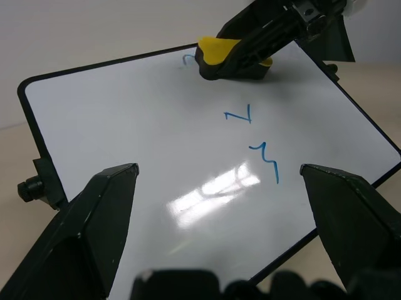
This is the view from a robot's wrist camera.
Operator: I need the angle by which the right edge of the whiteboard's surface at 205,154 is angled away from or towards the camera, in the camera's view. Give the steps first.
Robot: Normal (right, down, forward): (0.21, -0.50, -0.84)
Result: 15 degrees away from the camera
